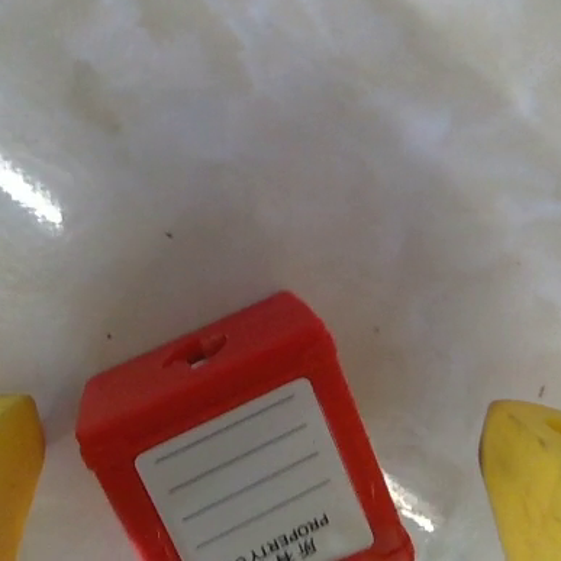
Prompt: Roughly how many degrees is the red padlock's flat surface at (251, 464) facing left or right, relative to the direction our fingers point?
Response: Right by 12°.

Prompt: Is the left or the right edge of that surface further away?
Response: Right.

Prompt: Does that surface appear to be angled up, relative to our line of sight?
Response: No.

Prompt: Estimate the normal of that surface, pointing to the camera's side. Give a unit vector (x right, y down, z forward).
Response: [0.23, 0.22, -0.95]

